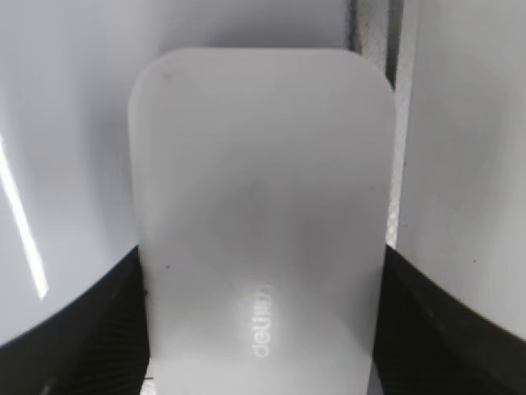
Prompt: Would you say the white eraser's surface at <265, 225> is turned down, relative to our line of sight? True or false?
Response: true

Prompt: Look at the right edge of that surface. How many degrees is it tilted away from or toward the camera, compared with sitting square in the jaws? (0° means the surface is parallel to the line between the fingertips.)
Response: 0°

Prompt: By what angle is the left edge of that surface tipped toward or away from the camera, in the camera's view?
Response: toward by 2°

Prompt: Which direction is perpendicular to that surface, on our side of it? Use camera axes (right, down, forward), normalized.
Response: [0.02, 0.34, -0.94]

